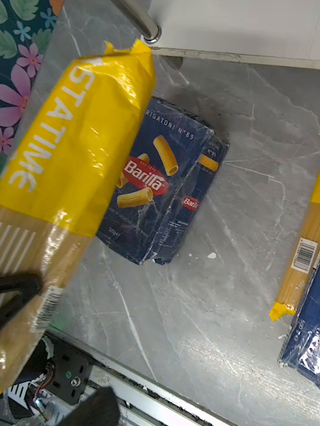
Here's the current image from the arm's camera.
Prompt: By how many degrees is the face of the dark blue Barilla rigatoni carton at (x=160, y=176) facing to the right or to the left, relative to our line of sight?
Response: 37 deg to the left

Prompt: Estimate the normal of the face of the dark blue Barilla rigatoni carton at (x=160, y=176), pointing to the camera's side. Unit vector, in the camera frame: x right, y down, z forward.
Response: [-0.58, -0.17, -0.80]

